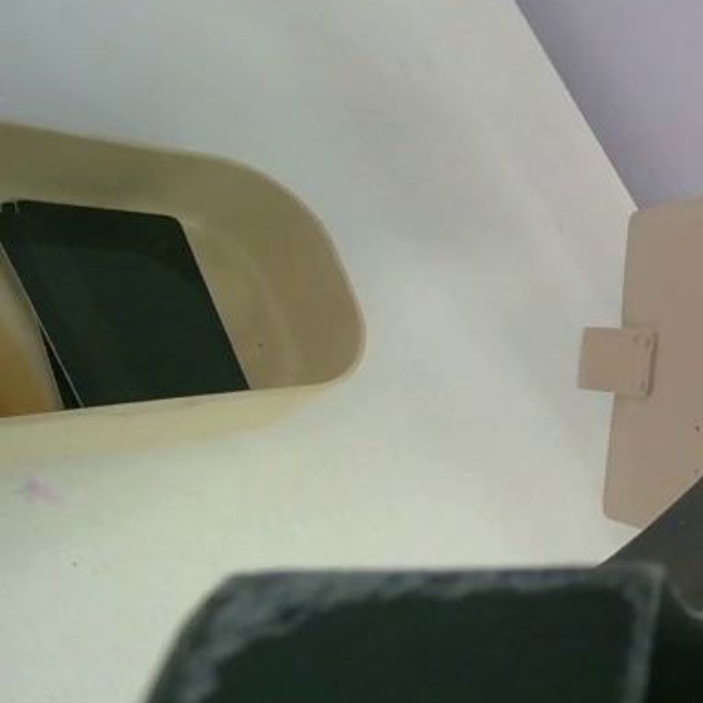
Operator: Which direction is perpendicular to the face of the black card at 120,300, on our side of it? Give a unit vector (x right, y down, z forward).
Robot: x=0.61, y=-0.40, z=-0.68
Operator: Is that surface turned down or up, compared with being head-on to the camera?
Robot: Up
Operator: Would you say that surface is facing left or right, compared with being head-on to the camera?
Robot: Right
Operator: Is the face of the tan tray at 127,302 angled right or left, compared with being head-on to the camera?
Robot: Right
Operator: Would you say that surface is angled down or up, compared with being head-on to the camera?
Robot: Up
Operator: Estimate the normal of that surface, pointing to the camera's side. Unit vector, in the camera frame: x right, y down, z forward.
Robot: x=0.62, y=-0.40, z=-0.68
